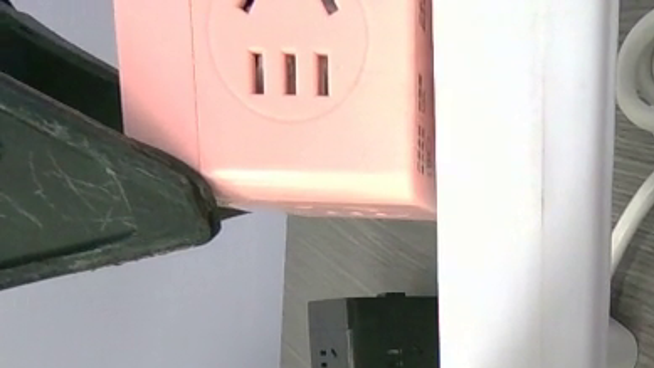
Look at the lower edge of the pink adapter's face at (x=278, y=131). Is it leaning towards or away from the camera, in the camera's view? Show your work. Normal (right, down, forward): (-0.37, -0.07, -0.93)
Result: Towards.
